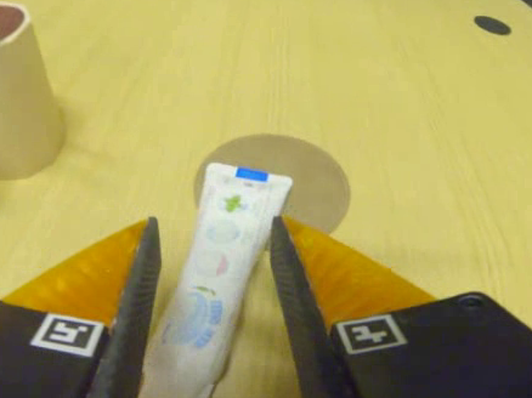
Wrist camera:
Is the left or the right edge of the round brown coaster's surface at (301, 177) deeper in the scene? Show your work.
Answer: Normal (right, down, forward): [0.09, -0.54, -0.84]
Result: right
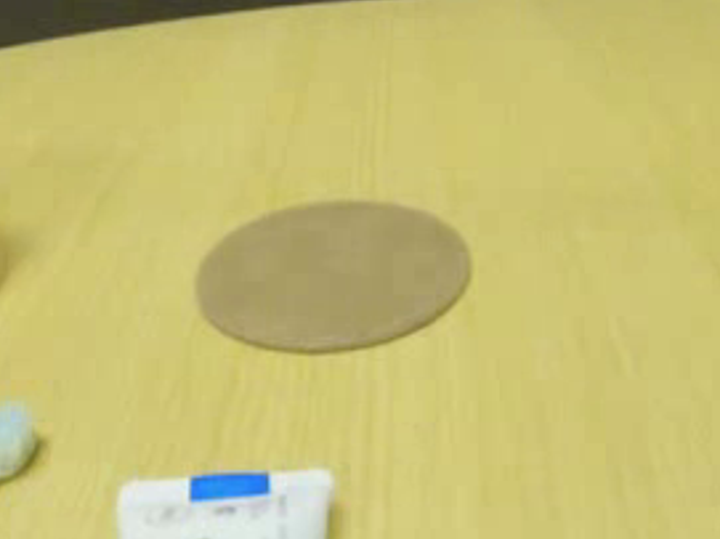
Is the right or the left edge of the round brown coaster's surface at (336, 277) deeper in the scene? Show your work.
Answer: Normal (right, down, forward): [-0.11, -0.83, -0.54]
Result: left
